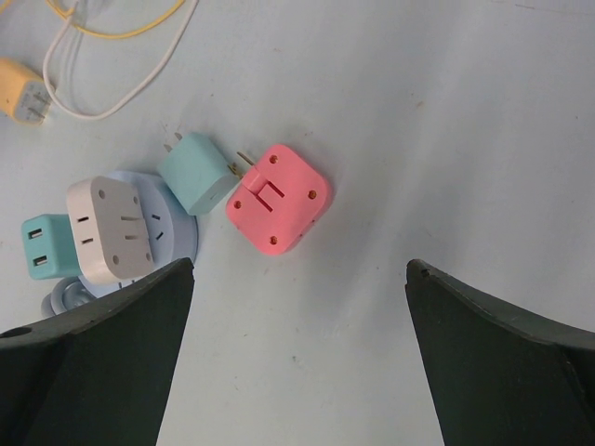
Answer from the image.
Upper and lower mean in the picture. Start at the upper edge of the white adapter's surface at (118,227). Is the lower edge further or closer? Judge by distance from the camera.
Closer
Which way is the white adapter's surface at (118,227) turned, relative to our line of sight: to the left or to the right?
To the right
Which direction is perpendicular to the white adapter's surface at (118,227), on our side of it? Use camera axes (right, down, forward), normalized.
(0.95, -0.28, -0.16)
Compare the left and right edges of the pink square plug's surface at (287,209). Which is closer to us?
The right edge
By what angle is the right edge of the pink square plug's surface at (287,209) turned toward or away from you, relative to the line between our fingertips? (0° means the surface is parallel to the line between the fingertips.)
19 degrees toward me
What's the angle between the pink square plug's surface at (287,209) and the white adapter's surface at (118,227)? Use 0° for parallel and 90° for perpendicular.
79 degrees
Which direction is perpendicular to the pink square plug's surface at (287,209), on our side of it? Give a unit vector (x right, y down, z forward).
(-0.35, 0.00, -0.94)
